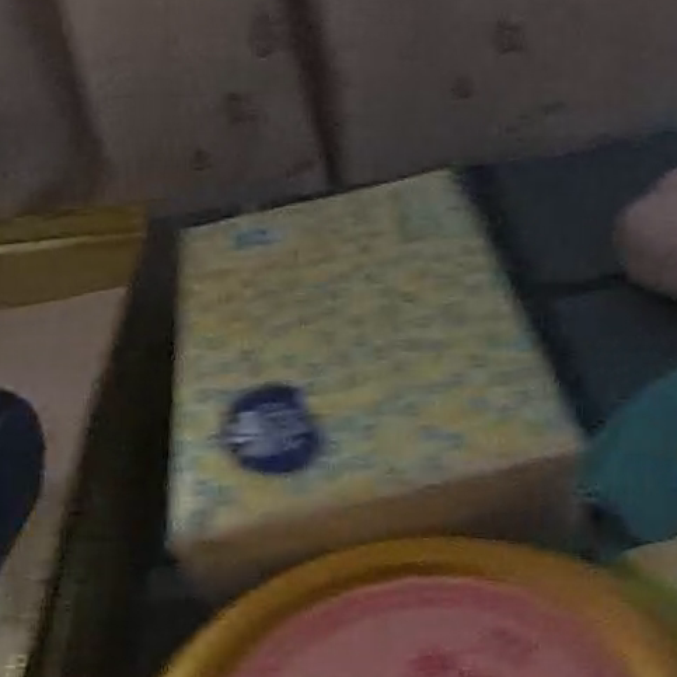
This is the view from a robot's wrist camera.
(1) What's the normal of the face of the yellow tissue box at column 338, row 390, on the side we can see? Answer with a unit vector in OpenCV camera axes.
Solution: [-0.18, -0.74, -0.65]
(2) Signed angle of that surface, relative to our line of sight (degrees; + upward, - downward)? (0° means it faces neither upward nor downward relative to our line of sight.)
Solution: 45
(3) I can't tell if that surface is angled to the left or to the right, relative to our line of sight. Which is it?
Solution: to the left
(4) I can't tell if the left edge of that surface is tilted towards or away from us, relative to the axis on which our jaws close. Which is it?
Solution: away from us
